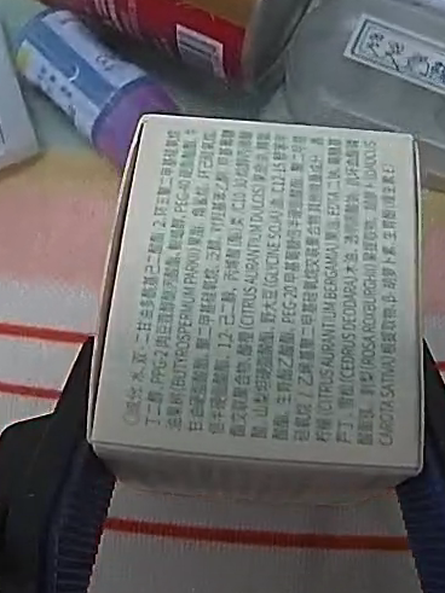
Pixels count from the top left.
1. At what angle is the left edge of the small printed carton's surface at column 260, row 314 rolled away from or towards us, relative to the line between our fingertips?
0 degrees
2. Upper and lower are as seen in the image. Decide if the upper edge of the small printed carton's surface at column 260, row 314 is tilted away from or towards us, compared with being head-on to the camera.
away from us
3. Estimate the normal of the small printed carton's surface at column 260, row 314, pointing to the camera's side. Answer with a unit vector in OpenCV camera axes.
x=-0.01, y=-0.33, z=-0.94
